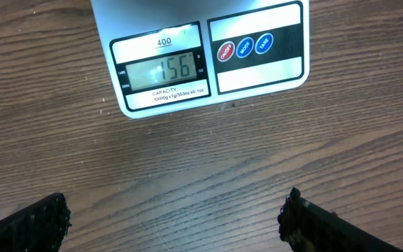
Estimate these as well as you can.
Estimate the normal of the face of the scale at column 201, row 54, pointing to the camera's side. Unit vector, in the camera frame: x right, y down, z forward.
(0.09, 0.31, -0.95)

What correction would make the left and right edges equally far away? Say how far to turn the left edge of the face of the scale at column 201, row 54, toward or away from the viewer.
Turn it away from the viewer by 5 degrees

